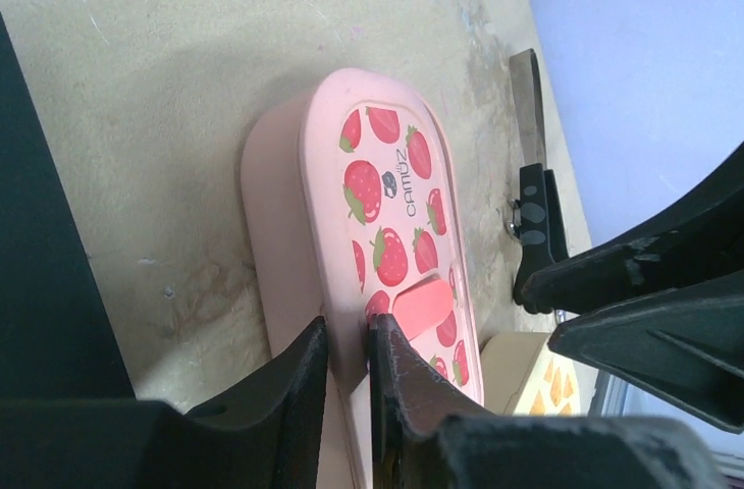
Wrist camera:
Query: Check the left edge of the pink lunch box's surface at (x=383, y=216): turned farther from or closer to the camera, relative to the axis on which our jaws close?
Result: Closer.
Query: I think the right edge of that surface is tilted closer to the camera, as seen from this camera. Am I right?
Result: No.
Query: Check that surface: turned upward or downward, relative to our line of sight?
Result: Up.
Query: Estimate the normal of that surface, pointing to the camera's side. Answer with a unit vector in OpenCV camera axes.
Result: x=0.75, y=-0.09, z=-0.65
